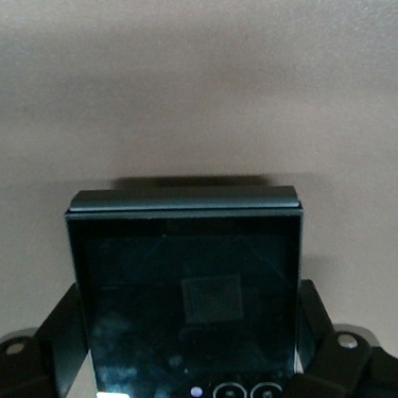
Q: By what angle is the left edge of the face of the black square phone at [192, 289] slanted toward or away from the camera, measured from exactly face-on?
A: away by 3°
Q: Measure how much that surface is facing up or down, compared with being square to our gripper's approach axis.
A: down by 10°
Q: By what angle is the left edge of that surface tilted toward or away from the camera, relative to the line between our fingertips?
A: 0°
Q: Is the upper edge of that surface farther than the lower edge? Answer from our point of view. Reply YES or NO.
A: NO
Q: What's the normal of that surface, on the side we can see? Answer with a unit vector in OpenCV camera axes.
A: [-0.03, 0.41, -0.91]
